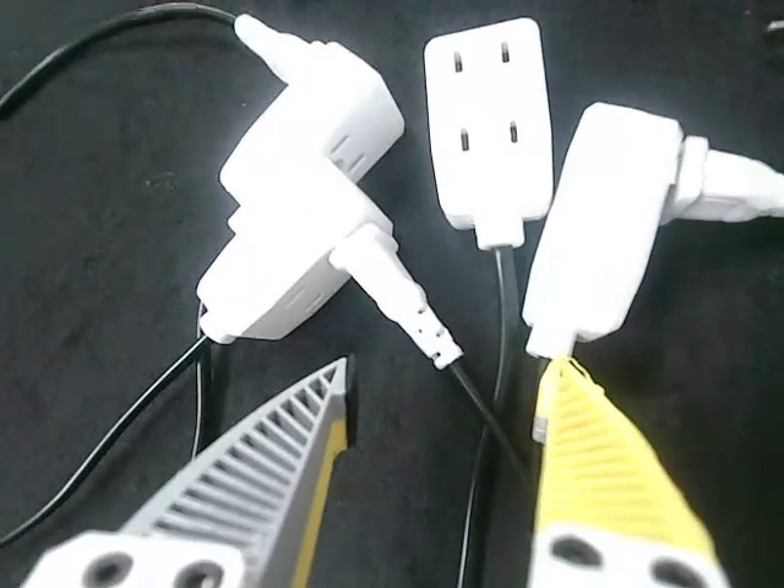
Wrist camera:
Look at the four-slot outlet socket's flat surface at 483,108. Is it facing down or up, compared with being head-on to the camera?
Up.
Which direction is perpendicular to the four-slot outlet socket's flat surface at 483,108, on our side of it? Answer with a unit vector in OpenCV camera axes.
[-0.21, -0.15, -0.97]
